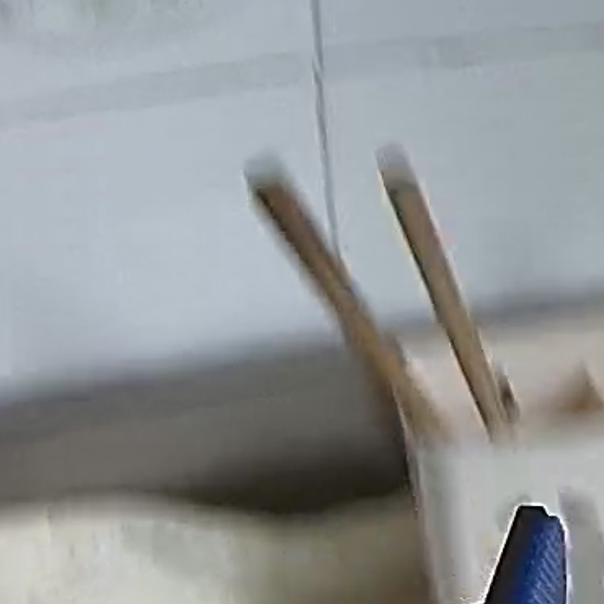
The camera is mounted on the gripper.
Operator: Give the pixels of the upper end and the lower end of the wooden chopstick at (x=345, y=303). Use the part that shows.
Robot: (x=257, y=165) and (x=437, y=438)
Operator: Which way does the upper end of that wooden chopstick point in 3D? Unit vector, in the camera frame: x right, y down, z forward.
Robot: [-0.49, -0.69, -0.53]
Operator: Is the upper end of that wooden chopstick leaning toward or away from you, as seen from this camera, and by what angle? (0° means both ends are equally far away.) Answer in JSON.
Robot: {"direction": "toward", "degrees": 34}
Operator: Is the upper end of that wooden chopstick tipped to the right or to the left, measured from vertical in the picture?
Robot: left
